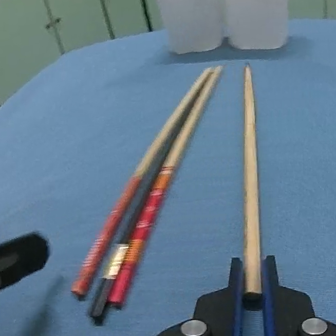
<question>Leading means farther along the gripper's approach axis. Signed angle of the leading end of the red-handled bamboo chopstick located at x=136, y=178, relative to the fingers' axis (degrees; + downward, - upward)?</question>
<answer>-31</answer>
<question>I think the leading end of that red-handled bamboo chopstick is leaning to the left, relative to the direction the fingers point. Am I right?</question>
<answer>No</answer>
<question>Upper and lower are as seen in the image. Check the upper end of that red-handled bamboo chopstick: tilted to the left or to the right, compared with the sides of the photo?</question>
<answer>To the right</answer>
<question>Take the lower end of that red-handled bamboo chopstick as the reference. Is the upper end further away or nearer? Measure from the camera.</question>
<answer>Further away</answer>
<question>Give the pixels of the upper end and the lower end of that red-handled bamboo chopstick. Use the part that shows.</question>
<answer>x=209, y=66 and x=75, y=295</answer>
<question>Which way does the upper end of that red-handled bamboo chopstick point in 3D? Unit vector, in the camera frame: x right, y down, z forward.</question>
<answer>[0.35, -0.66, 0.66]</answer>
